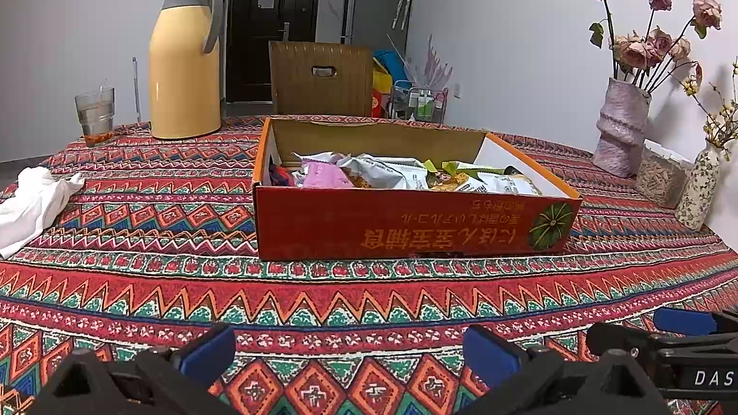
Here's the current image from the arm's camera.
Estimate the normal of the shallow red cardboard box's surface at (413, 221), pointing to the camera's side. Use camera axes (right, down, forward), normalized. [0.20, 0.52, -0.83]
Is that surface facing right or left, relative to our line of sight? right
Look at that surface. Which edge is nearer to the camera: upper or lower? the upper edge
